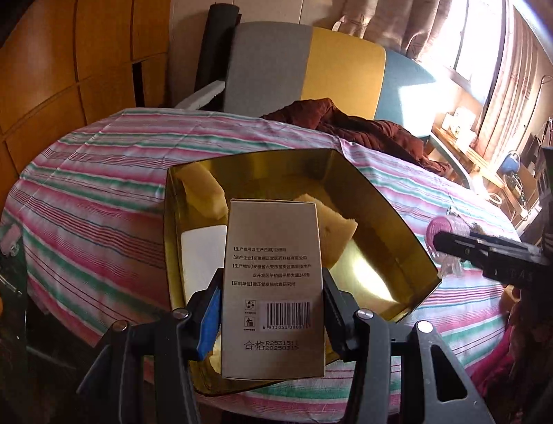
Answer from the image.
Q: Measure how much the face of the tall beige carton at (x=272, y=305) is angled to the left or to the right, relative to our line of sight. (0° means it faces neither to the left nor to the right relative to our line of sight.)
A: Right by 5 deg
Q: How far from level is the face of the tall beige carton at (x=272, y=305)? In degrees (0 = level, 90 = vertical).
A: 12 deg
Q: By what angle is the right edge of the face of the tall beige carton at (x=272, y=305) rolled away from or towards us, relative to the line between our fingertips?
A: Away by 4 deg
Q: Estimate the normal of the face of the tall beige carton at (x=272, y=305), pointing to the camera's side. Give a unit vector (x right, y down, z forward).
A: [0.10, -0.53, -0.85]
